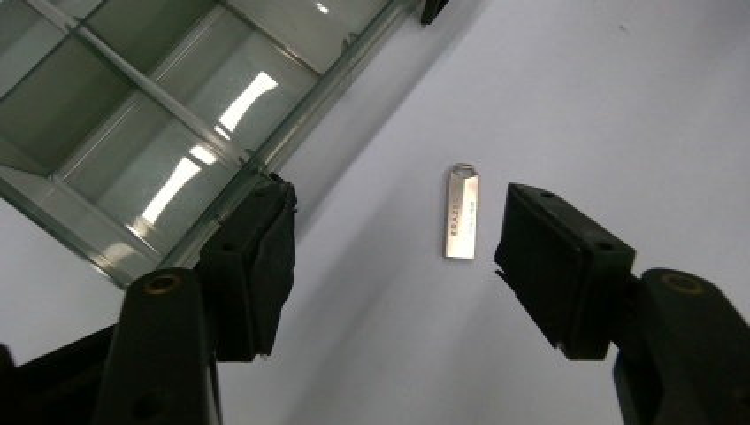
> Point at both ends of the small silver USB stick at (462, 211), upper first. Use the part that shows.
(464, 163) and (460, 258)
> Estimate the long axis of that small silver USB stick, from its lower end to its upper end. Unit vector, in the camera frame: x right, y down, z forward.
[0.07, -0.99, 0.13]
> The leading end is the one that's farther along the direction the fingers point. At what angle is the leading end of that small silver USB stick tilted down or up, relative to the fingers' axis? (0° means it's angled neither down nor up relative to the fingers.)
Up by 65°.
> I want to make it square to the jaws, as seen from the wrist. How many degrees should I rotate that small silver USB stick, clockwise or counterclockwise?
Turn it counterclockwise by 4°.
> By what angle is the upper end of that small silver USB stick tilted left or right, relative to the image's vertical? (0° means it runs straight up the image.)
Right by 2°.
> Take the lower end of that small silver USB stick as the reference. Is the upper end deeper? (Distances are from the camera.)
Yes.
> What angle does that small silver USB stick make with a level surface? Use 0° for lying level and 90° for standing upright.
0°.
